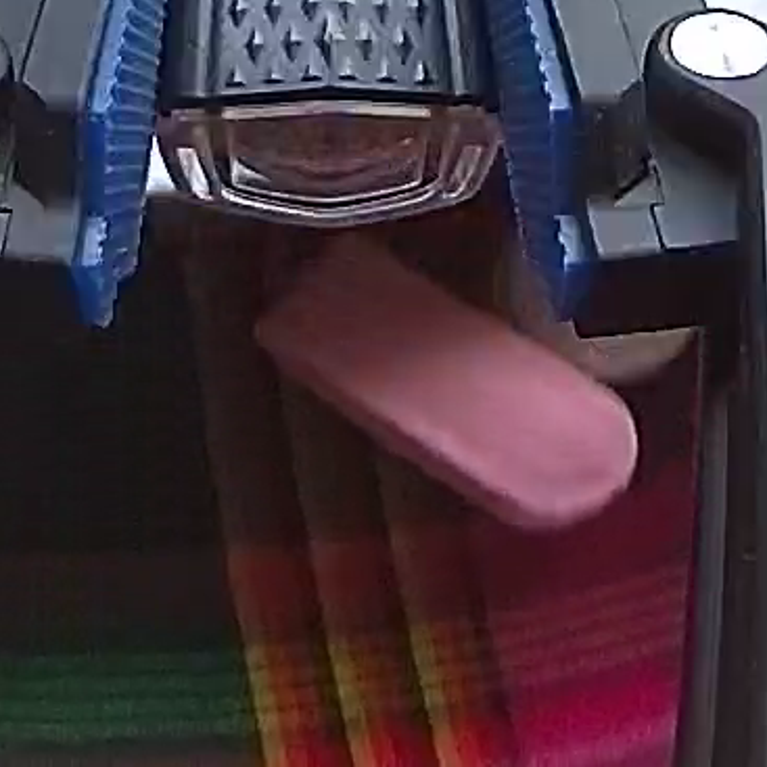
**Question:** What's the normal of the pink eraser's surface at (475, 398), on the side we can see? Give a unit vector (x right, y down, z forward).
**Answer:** [0.06, -0.12, -0.99]

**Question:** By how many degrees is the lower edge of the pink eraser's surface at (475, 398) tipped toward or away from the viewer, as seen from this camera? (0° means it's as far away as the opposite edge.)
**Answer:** 6 degrees toward.

